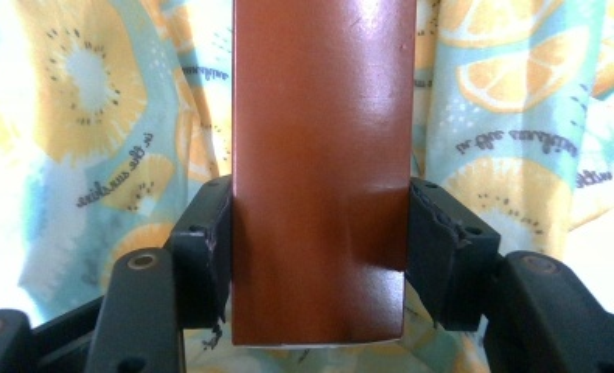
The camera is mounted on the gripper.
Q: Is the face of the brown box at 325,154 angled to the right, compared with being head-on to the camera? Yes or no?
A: yes
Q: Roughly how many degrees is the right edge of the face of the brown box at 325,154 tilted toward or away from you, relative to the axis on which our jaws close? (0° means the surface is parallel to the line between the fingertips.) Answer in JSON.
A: {"direction": "away", "degrees": 1}
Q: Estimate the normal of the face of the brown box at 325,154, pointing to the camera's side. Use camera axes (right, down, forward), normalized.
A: [0.10, -0.02, -0.99]
